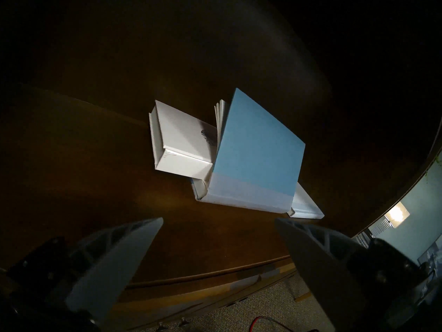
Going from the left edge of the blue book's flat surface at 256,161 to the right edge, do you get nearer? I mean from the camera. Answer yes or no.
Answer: No.
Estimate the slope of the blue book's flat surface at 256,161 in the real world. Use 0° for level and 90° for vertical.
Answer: 51 degrees.
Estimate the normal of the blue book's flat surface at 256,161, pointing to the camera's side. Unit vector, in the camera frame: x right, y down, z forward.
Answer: x=0.62, y=0.09, z=-0.78
